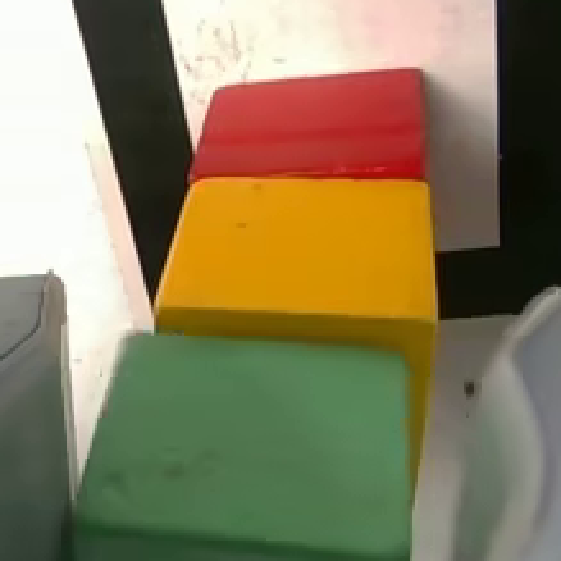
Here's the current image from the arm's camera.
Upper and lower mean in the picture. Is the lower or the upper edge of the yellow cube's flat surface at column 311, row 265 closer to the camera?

lower

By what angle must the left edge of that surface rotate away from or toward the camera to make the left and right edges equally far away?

turn it 2 degrees toward the camera

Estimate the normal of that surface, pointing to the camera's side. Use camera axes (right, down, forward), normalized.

x=-0.03, y=-0.83, z=-0.55

